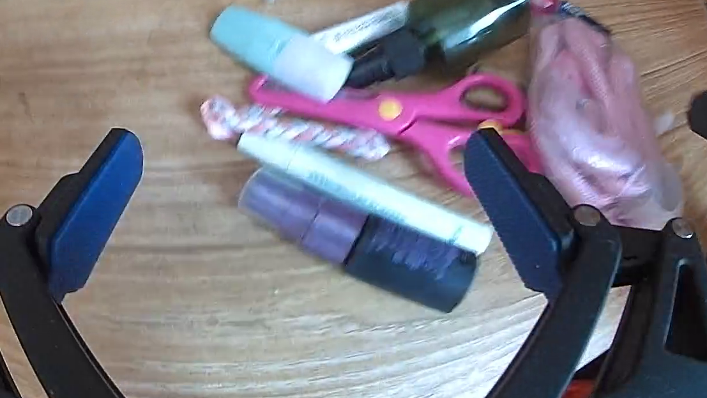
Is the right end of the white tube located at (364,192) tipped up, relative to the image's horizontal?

no

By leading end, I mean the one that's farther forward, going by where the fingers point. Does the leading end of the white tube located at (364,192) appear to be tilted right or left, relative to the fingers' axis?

left

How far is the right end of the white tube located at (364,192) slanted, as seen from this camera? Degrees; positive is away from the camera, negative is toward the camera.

6

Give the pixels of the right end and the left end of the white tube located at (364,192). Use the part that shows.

(490,240) and (242,132)

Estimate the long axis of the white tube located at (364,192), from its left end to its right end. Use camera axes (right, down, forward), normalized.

[0.90, 0.42, 0.07]

